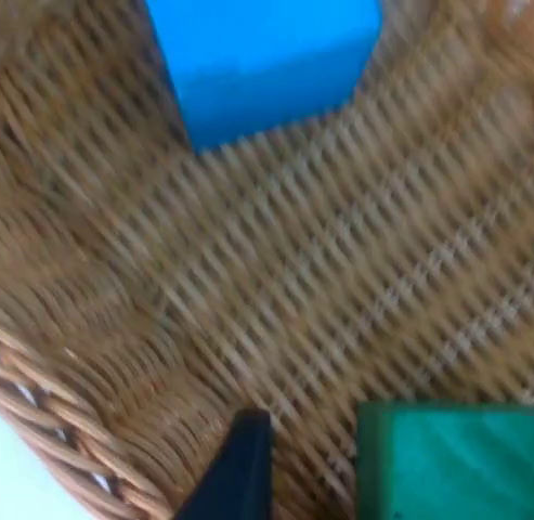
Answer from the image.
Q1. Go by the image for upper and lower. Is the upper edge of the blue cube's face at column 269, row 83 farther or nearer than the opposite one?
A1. nearer

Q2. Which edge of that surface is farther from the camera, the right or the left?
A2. right

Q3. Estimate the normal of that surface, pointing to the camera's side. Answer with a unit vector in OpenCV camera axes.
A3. (0.29, 0.95, -0.11)

